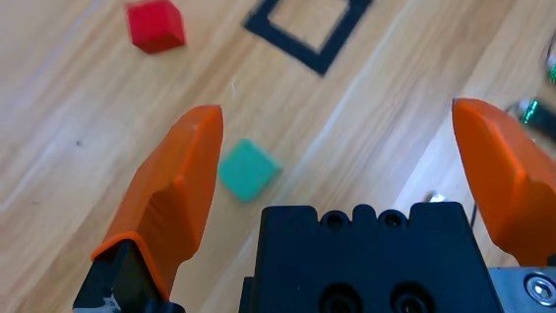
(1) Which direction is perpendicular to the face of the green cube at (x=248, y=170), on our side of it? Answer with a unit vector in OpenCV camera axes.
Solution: x=-0.16, y=-0.05, z=-0.99
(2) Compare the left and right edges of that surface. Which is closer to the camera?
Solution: The right edge.
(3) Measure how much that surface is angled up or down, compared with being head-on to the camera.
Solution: Up by 1 degree.
